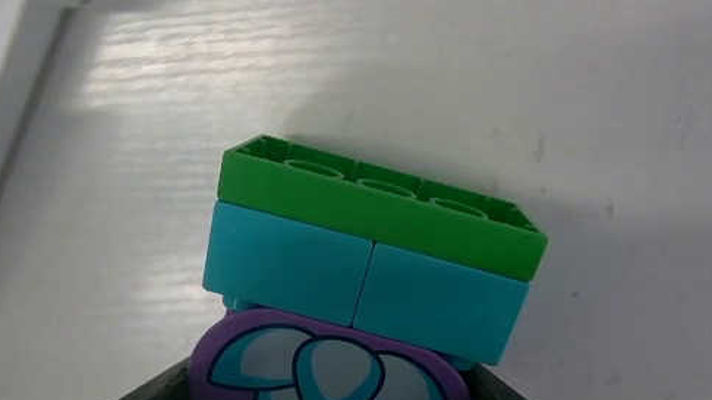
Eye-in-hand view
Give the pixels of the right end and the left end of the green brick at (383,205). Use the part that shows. (544,250) and (223,160)
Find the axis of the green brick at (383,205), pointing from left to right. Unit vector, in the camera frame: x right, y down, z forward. [0.96, 0.27, -0.04]
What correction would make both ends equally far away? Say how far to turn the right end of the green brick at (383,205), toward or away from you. 0 degrees.
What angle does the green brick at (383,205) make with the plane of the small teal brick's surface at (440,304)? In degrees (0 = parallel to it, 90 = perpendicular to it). 3 degrees.
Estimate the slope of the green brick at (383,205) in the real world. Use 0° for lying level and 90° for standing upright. 1 degree.
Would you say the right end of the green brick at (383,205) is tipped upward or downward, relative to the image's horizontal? Downward.
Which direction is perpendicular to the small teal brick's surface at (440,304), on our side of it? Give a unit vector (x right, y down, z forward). [-0.03, 0.15, -0.99]
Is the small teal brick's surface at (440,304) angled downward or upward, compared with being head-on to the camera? Downward.
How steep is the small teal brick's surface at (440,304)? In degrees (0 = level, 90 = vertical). 6 degrees.
